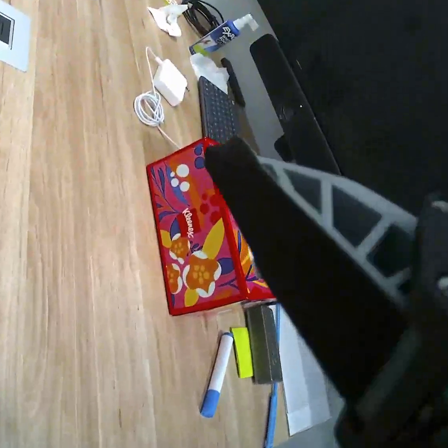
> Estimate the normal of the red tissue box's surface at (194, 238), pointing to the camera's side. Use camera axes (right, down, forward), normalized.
(-0.48, -0.11, -0.87)
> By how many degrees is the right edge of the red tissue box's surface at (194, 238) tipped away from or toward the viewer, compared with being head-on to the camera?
32 deg toward.
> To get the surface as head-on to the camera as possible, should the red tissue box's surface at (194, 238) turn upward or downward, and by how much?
Turn it 6 deg down.
